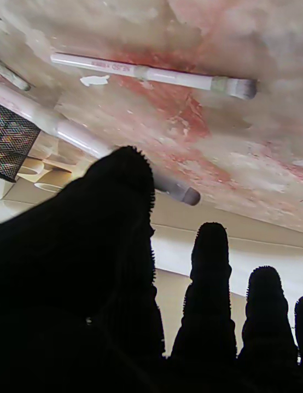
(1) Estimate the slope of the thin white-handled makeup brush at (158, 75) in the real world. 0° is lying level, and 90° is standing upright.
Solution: 1°
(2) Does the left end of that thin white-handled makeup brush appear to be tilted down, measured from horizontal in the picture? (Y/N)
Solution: N
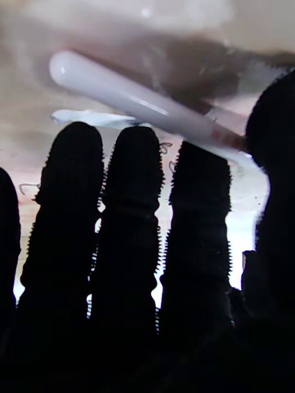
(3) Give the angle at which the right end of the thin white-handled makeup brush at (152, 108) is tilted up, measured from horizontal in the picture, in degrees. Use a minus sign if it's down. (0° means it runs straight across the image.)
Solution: -26
